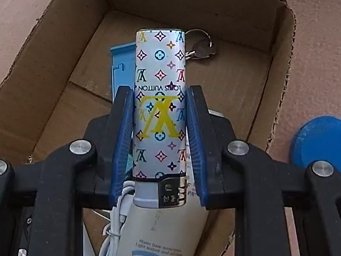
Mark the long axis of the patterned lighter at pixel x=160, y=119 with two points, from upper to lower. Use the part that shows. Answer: x=160, y=29 and x=160, y=207
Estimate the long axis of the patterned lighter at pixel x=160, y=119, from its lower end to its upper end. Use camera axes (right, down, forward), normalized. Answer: x=-0.01, y=-1.00, z=0.02
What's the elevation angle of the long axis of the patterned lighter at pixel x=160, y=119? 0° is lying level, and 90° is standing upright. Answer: 9°
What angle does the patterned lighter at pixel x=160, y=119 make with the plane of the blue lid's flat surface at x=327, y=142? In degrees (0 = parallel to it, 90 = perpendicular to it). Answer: 9°
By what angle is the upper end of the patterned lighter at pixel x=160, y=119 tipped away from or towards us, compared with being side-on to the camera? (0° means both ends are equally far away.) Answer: 4° away
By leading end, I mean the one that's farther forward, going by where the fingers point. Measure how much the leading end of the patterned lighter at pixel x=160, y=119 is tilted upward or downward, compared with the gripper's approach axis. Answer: 52° up
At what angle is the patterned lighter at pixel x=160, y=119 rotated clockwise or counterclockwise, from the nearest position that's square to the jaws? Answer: 0°
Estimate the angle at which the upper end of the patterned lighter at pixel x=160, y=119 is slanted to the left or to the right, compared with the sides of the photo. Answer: 0°
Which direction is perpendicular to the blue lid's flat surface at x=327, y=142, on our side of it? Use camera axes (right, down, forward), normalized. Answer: x=-0.18, y=-0.17, z=-0.97
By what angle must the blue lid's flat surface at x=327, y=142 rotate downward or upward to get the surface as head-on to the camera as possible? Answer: turn it 7° down
